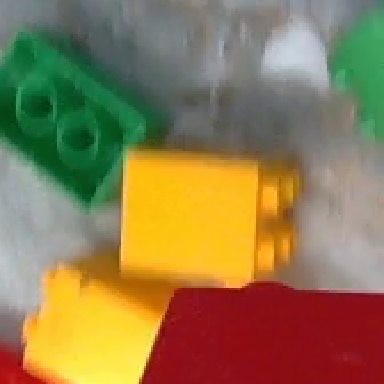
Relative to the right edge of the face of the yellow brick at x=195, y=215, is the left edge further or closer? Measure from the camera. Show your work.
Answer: Normal (right, down, forward): [-0.36, 0.12, -0.92]
Result: Further.
